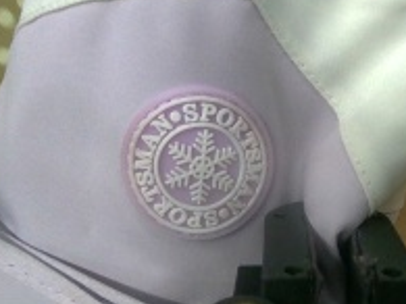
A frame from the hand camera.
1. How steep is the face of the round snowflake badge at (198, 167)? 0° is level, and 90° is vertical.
46°
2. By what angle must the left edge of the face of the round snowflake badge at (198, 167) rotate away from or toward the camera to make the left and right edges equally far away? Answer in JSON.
{"turn": "toward", "degrees": 3}
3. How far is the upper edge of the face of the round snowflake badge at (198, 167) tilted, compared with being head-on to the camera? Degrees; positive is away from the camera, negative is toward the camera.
-7
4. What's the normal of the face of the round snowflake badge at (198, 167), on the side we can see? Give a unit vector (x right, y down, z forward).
[-0.03, 0.10, -0.99]
